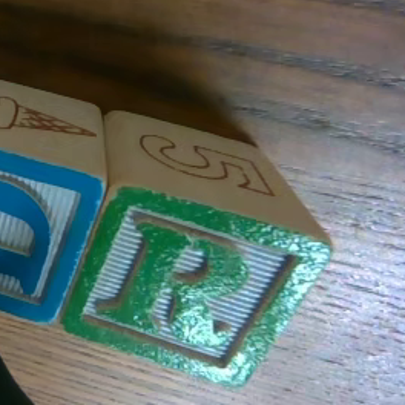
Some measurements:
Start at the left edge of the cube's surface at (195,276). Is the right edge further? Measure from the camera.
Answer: Yes.
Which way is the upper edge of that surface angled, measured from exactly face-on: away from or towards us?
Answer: Towards.
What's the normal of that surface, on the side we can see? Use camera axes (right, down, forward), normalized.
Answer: (0.18, 0.49, -0.85)
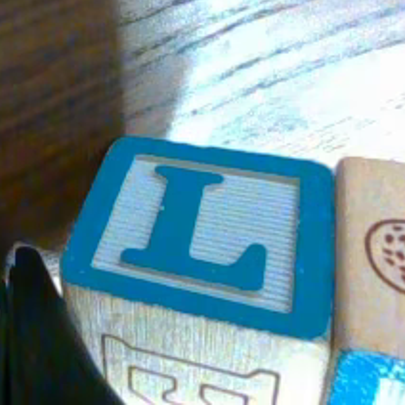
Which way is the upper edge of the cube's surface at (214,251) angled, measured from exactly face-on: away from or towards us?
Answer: Away.
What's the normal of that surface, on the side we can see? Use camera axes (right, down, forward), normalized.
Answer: (0.05, -0.67, -0.74)
